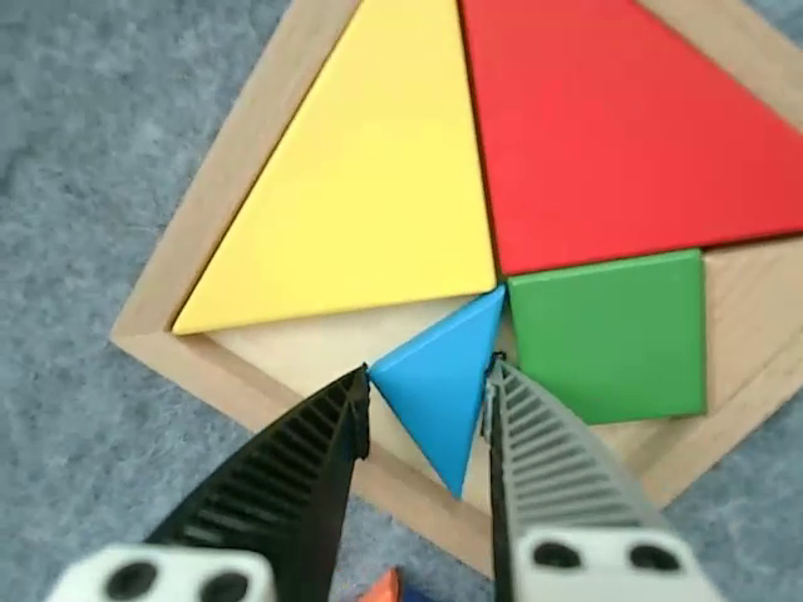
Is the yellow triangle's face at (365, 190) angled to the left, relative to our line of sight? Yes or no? yes
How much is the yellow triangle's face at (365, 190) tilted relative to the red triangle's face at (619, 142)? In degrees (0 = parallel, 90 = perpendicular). 1 degree
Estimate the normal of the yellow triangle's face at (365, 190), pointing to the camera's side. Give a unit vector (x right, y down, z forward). [-0.10, 0.29, -0.95]
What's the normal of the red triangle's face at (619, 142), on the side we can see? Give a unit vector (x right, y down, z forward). [-0.07, 0.29, -0.95]
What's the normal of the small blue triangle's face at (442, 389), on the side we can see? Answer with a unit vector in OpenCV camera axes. [-0.12, 0.31, -0.94]
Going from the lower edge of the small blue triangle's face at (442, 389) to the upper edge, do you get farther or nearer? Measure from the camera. nearer
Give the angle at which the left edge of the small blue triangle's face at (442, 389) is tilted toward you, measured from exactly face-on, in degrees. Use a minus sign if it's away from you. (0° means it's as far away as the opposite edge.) -4
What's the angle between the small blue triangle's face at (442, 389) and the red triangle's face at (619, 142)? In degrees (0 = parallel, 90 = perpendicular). 3 degrees
